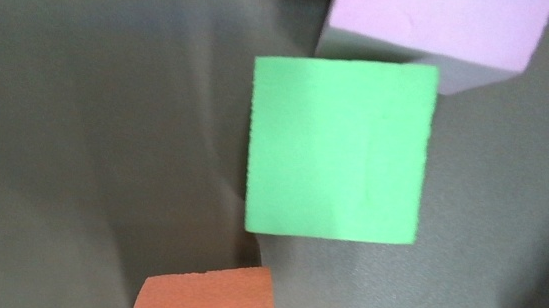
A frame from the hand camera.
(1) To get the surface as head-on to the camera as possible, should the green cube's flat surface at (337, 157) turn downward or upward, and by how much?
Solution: Turn it 2 degrees upward.
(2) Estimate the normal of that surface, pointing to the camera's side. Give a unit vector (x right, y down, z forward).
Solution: (0.03, 0.03, -1.00)
